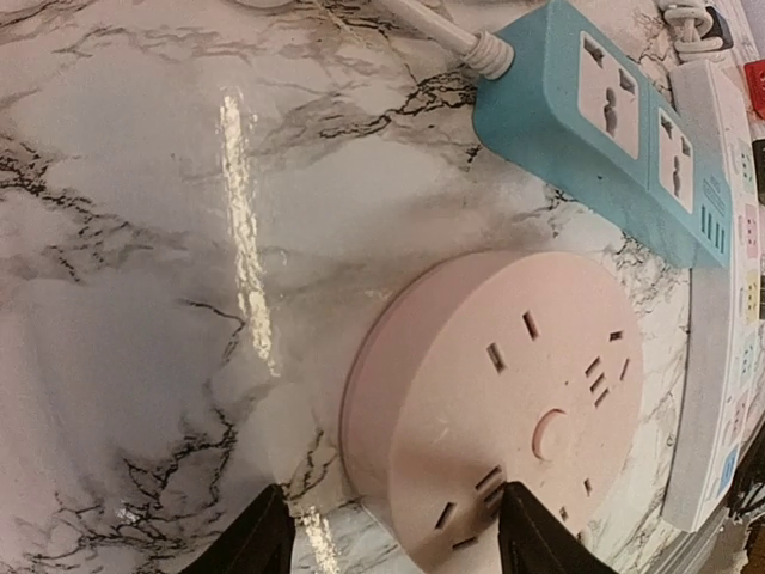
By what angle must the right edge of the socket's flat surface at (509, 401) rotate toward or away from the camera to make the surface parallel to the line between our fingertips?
Turn it toward the camera by 27 degrees

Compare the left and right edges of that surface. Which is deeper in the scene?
Right

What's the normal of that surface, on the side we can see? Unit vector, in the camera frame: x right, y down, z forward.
(0.43, 0.05, -0.90)

